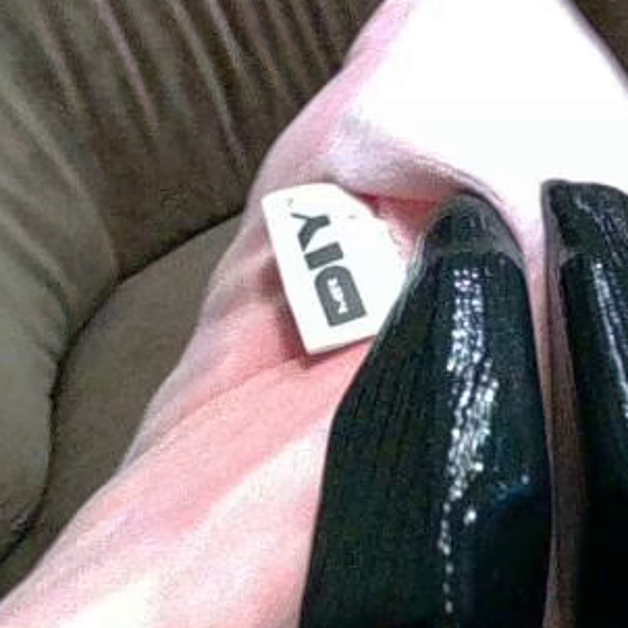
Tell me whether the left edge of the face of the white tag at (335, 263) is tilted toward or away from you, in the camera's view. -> Away
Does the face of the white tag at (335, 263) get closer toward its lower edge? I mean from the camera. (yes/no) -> Yes
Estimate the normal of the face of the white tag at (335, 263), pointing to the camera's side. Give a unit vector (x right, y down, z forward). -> x=-0.43, y=-0.47, z=-0.77
